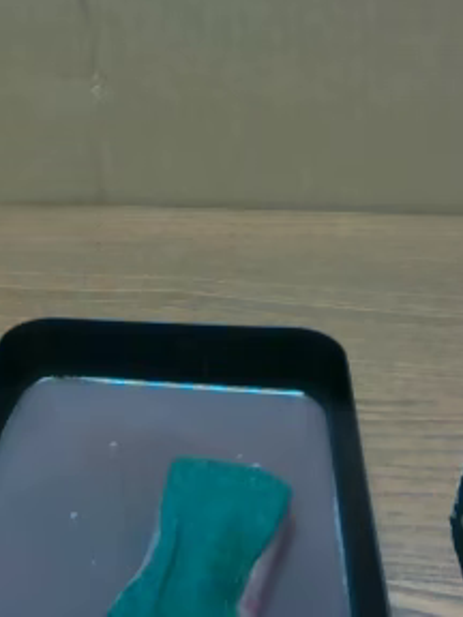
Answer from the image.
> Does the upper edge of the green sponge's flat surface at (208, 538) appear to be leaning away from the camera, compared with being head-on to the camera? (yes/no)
Yes.
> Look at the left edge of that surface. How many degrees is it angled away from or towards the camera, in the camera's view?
Away by 5°.
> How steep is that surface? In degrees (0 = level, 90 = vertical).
8°.
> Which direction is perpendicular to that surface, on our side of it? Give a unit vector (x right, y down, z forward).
[-0.06, -0.79, -0.61]
